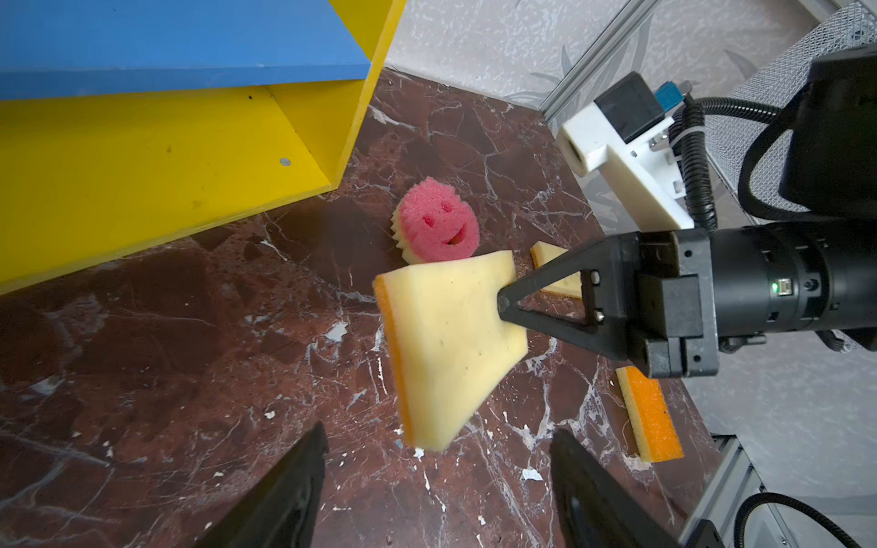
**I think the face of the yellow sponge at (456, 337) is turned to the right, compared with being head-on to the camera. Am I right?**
yep

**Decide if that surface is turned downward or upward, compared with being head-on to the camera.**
up

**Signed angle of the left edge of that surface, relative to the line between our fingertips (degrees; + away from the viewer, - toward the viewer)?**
-55

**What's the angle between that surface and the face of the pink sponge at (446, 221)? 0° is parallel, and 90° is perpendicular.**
28°

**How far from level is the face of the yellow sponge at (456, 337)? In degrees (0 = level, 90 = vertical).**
28°

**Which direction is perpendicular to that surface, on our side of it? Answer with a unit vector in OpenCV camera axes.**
x=0.83, y=-0.17, z=-0.53

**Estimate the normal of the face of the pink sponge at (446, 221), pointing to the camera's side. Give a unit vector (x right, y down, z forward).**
x=0.49, y=-0.40, z=-0.77

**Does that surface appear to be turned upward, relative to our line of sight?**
yep

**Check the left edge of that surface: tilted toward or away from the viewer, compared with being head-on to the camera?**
toward

